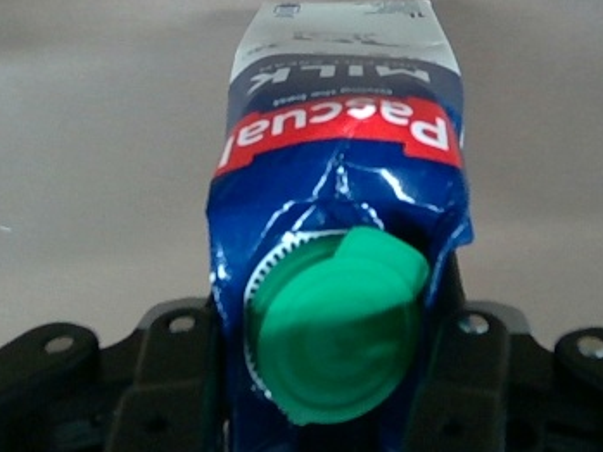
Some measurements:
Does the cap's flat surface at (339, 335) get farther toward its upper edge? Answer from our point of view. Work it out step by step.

Normal (right, down, forward): x=-0.02, y=0.31, z=-0.95
Result: no

